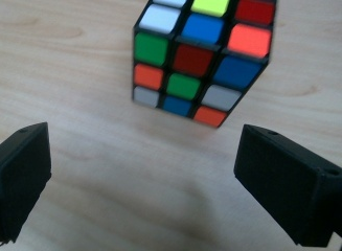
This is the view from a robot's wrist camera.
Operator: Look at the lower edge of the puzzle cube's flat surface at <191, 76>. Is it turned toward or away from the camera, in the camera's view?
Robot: Away from the camera
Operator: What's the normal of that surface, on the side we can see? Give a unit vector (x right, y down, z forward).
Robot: (-0.29, 0.81, -0.51)
